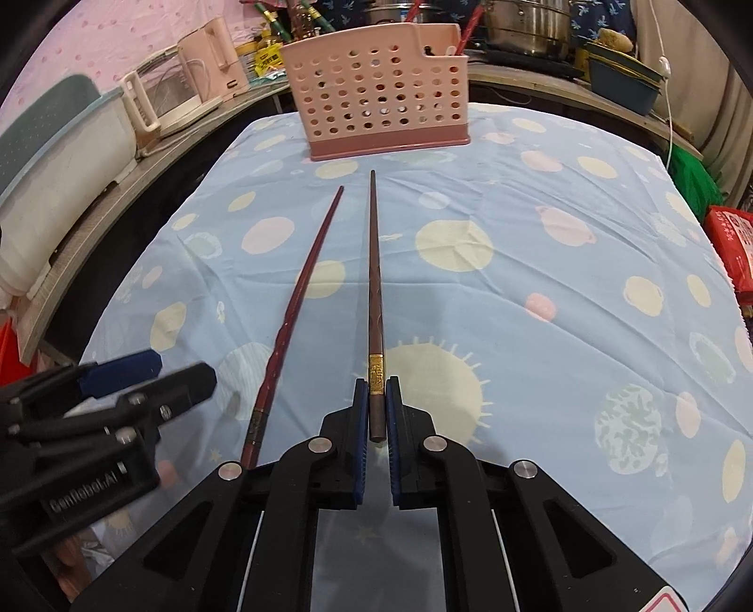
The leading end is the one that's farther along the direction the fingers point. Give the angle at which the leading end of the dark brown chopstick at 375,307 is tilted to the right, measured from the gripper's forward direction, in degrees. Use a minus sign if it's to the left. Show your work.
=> Ends: upper 372,171; lower 378,443
Axis, lower to upper (right, down, forward): (-0.02, -0.75, 0.66)
Fingers: (0.01, -0.22, 0.98)
Result: -2
